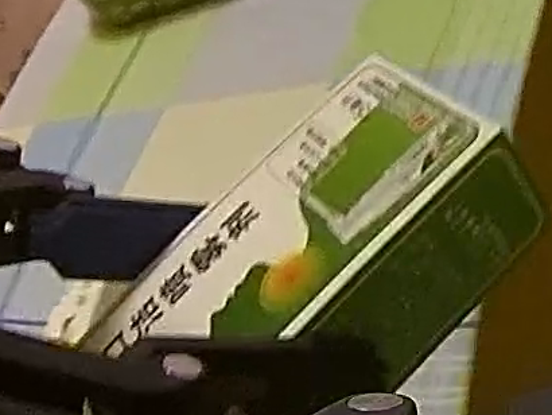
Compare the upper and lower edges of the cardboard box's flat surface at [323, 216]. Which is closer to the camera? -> Lower.
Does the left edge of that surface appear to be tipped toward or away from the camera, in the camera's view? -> Away.
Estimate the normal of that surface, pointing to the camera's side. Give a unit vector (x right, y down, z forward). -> [-0.53, -0.61, -0.59]
